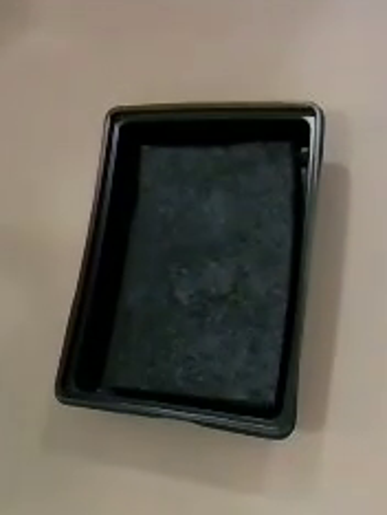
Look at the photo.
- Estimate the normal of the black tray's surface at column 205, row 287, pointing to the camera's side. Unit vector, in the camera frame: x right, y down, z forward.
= [-0.29, -0.41, -0.87]
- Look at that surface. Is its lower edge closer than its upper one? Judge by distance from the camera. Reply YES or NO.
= YES
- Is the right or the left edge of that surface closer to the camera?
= Right.
